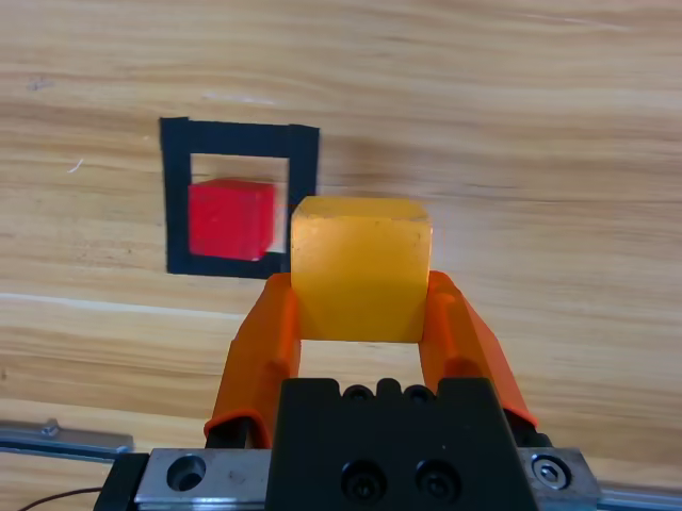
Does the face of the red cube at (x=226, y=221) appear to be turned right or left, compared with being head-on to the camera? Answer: left
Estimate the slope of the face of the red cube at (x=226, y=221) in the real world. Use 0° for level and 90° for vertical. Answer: 5°
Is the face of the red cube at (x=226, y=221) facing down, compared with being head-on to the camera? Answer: yep
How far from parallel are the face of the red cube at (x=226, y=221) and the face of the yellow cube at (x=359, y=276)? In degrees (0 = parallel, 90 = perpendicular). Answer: 6°
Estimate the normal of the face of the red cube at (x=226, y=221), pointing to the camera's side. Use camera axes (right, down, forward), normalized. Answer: (-0.14, 0.26, -0.95)
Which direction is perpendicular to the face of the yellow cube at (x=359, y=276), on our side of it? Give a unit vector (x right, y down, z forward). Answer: (-0.05, 0.31, -0.95)
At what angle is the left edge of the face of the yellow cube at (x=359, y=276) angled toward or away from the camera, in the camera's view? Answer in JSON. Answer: {"direction": "away", "degrees": 1}
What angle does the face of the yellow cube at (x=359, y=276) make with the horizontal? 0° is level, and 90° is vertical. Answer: 3°
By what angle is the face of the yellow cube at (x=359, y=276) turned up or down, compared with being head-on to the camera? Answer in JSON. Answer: {"direction": "down", "degrees": 21}
